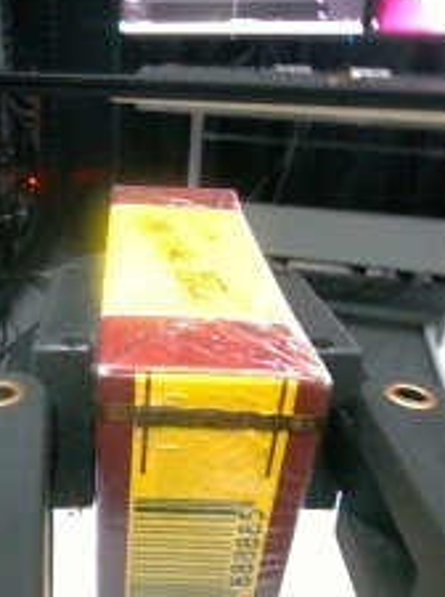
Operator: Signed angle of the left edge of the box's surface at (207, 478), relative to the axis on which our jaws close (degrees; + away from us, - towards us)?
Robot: -1
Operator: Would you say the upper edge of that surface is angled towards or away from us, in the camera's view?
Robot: towards
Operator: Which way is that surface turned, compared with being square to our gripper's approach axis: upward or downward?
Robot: down
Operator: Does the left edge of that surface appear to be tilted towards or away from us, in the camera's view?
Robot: towards
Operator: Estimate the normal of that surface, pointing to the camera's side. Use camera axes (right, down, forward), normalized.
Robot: (0.19, 0.47, -0.86)
